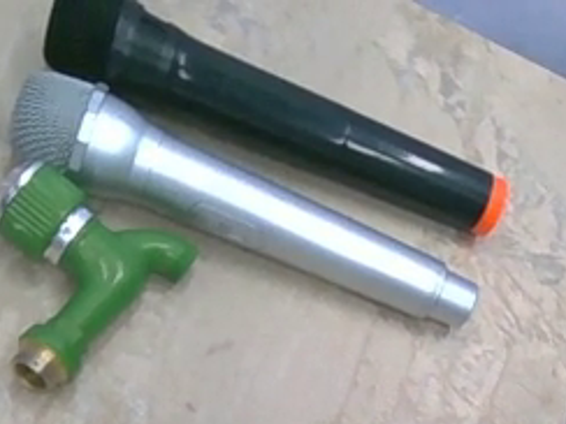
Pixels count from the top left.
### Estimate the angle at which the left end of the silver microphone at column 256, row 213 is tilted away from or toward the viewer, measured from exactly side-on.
8° toward.

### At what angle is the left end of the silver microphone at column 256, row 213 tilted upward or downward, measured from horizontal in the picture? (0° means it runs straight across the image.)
24° up.

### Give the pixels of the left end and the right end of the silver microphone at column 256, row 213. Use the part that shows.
column 15, row 106 and column 472, row 309

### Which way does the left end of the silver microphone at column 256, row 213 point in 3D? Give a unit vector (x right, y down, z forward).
x=-0.91, y=-0.38, z=-0.15

